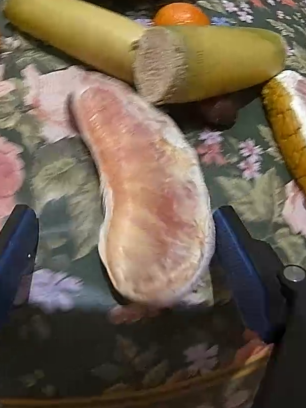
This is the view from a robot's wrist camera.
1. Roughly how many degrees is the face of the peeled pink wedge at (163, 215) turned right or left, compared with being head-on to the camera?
Right by 10 degrees.
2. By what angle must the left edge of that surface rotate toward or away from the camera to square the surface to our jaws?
Turn it away from the camera by 2 degrees.
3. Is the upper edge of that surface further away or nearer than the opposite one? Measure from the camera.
Further away.
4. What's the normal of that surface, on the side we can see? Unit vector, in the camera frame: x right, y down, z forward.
(0.12, -0.50, -0.86)
